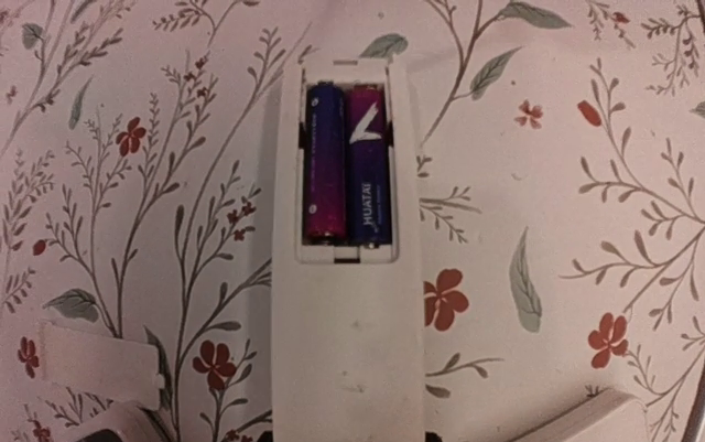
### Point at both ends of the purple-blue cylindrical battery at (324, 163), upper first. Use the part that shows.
(326, 83) and (324, 243)

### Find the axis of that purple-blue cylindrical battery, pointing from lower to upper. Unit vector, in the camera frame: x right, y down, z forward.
x=-0.01, y=-0.96, z=0.28

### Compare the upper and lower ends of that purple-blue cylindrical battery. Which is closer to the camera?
The lower end.

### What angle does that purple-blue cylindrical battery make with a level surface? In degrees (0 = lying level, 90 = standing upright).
8°.

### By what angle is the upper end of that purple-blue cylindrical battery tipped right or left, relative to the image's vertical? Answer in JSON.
{"direction": "right", "degrees": 1}

